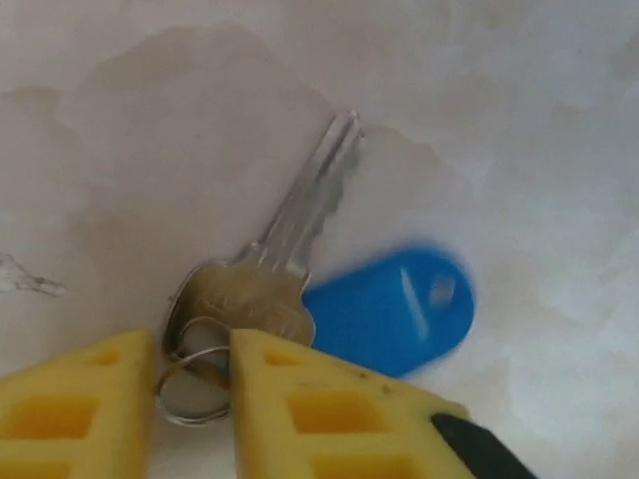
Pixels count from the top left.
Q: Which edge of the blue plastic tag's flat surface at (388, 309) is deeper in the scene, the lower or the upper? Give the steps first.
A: Normal (right, down, forward): [0.41, 0.21, -0.89]
Result: The lower edge.
